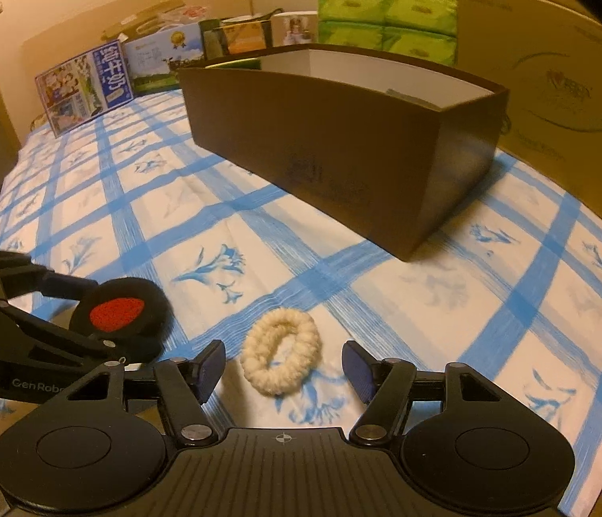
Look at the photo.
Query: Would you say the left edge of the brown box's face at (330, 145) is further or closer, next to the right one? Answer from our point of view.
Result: Further
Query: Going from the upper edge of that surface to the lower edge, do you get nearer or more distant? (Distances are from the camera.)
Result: More distant
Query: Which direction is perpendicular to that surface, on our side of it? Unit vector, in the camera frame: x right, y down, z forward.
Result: x=-0.73, y=0.52, z=-0.46
